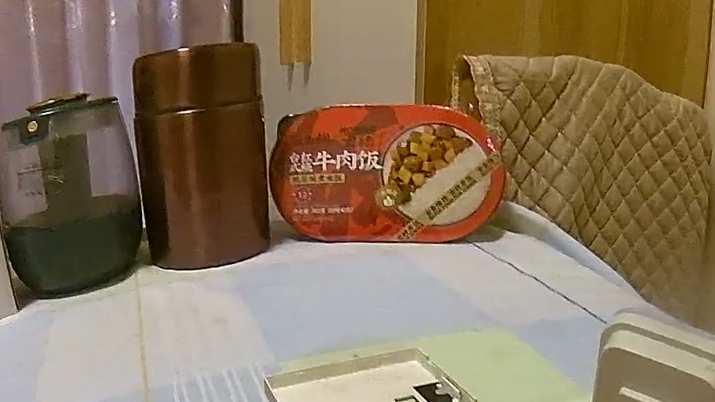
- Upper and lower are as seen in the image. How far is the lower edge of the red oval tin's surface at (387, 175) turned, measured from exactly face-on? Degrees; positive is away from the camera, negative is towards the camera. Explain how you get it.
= Normal (right, down, forward): x=-0.06, y=-0.07, z=-1.00
Result: -7
